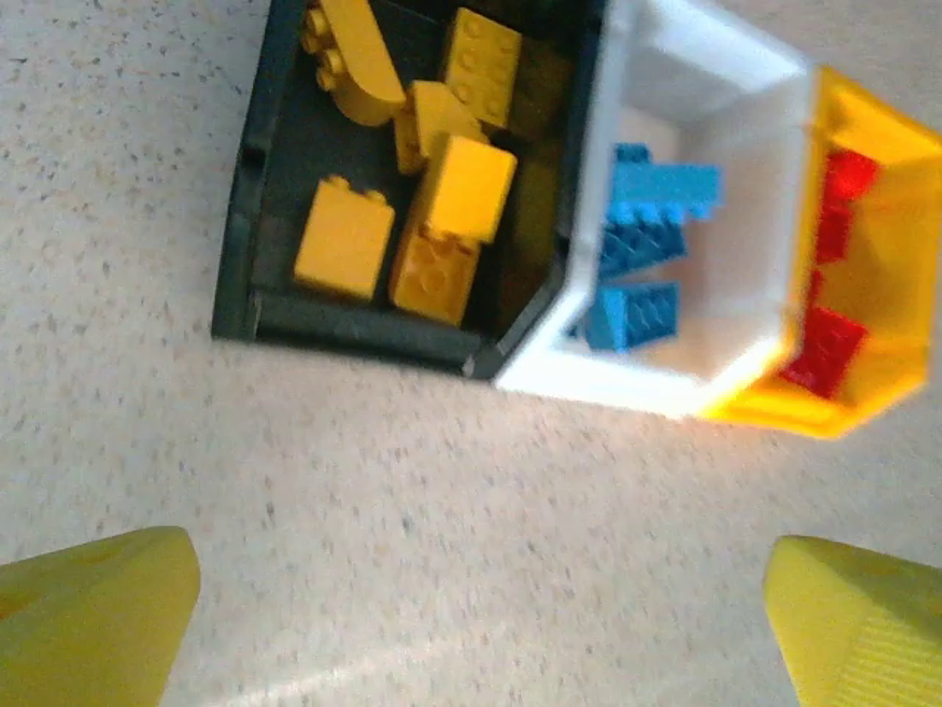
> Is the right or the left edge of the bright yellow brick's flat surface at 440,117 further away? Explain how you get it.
Normal (right, down, forward): x=0.39, y=0.05, z=-0.92
Result: right
